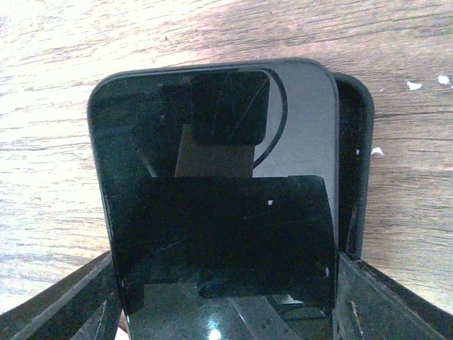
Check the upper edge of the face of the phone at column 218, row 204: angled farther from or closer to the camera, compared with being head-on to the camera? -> Closer to the camera.
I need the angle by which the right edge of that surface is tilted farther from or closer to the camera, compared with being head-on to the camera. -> 3° closer to the camera.
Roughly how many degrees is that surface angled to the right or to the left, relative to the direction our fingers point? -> 1° to the left.
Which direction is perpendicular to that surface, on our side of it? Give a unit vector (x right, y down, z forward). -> [-0.03, 0.19, -0.98]
